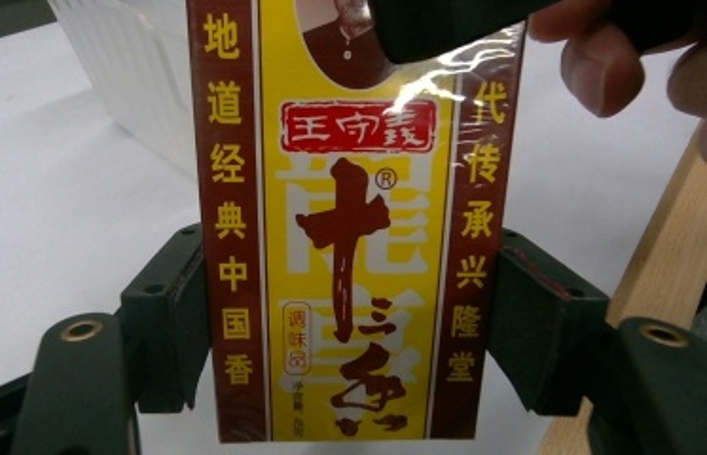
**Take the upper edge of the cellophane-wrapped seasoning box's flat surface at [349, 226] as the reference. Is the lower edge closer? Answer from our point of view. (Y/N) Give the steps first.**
Normal (right, down, forward): [0.13, 0.24, -0.96]
Result: N

